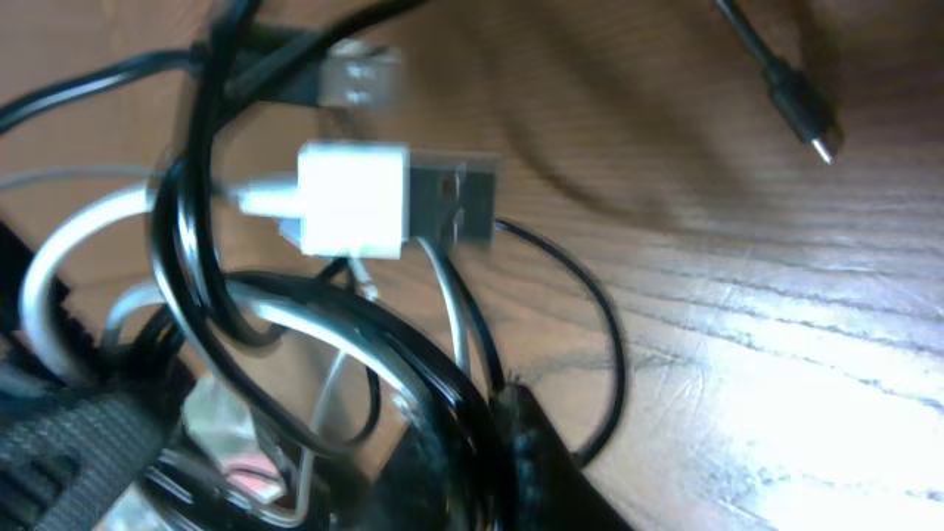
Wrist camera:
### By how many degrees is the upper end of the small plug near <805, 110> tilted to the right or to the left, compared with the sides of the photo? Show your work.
Ends: upper <770, 63>; lower <840, 158>
Result: To the left by 36°.

